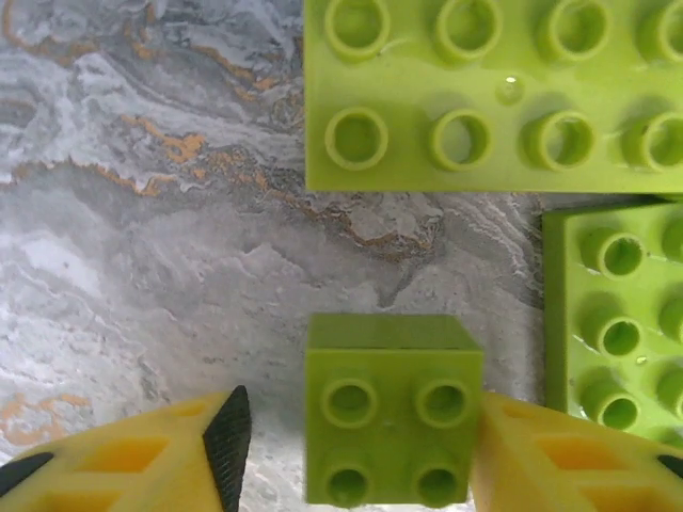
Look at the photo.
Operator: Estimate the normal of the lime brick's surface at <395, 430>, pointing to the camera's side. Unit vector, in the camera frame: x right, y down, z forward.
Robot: (-0.01, 0.15, -0.99)
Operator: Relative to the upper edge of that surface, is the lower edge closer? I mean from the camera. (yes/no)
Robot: No.
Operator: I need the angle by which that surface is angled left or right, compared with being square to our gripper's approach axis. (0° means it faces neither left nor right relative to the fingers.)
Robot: Right by 1°.
